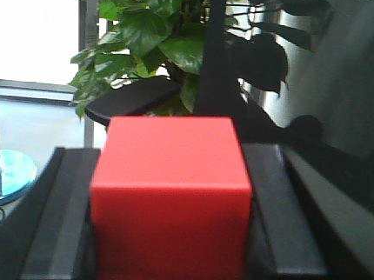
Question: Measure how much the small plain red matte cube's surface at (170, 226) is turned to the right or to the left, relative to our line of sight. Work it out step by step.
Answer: Normal (right, down, forward): [0.05, 0.53, -0.85]
Result: right by 1°

